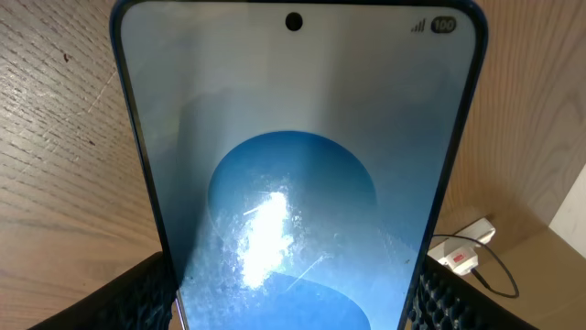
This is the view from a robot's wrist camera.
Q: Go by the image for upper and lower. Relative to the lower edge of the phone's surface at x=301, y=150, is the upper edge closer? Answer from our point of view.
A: yes
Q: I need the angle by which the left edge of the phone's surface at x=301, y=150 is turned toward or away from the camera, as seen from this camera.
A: 2 degrees away
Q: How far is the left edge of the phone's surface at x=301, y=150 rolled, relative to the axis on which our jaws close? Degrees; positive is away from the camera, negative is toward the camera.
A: 3
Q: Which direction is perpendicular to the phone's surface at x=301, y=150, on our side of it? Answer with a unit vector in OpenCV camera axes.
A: x=-0.07, y=0.39, z=-0.92
